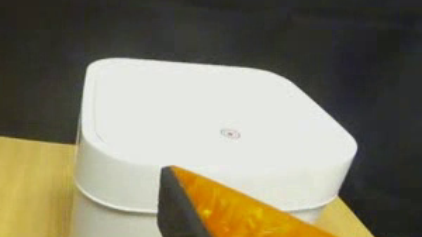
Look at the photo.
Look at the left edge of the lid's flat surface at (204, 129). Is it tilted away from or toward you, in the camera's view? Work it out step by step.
Normal (right, down, forward): (0.19, -0.87, -0.45)
Result: toward
